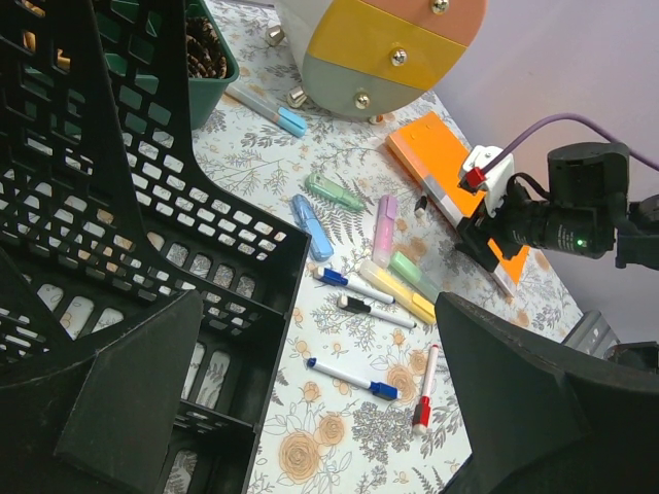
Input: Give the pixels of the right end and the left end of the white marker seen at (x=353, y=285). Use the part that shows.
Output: (x=394, y=301) and (x=314, y=270)
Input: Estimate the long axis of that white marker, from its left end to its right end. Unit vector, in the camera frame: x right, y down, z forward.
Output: x=0.83, y=0.35, z=0.44
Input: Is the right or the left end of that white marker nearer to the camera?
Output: left
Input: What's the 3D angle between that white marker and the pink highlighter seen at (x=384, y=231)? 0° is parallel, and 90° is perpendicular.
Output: 83°
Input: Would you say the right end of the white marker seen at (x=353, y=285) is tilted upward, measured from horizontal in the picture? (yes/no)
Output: no
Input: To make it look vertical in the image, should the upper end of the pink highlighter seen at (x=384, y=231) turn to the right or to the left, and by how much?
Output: turn it left by 8°
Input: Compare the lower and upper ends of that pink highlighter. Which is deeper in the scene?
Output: upper
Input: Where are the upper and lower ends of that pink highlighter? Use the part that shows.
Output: (x=389, y=194) and (x=379, y=267)
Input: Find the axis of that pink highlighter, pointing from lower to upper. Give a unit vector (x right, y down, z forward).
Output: x=0.18, y=-0.80, z=0.58
